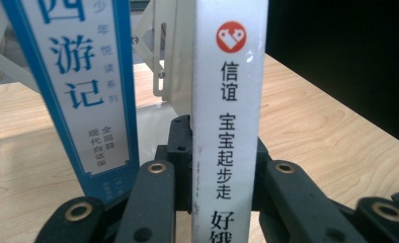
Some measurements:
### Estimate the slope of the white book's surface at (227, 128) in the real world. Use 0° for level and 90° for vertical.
61 degrees

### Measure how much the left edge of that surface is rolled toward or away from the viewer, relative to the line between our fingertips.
0 degrees

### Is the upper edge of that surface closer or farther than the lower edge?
closer

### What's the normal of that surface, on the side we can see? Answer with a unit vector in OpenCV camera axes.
x=0.06, y=0.24, z=-0.97

